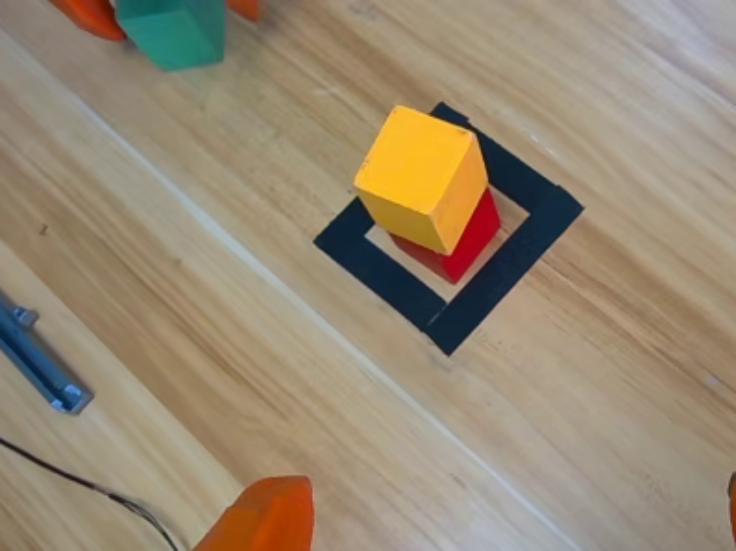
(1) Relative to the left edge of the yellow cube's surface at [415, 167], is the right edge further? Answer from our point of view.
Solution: no
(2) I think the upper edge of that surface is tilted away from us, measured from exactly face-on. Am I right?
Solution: yes
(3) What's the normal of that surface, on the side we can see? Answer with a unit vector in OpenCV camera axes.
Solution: (-0.33, -0.37, -0.87)
